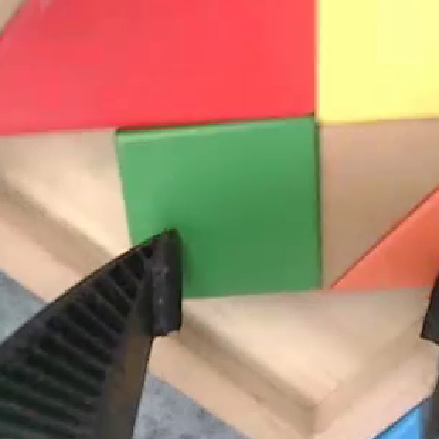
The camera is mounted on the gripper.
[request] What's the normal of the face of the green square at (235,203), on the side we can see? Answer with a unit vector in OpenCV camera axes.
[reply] [-0.02, 0.49, -0.87]
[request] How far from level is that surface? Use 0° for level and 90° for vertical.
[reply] 2 degrees.
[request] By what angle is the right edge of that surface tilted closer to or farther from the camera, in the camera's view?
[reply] 0 degrees.
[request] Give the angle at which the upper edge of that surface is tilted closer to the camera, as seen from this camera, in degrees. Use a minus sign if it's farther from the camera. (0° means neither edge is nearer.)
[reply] 28
